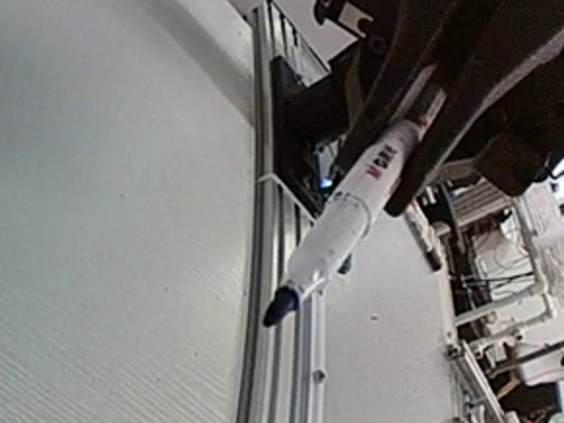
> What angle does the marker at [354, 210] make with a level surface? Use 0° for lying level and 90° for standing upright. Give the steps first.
Ends: upper [434, 87]; lower [264, 325]
Axis, lower to upper (right, down, forward): (0.45, -0.47, 0.76)
Up: (0.84, -0.39, -0.38)
Result: 15 degrees.
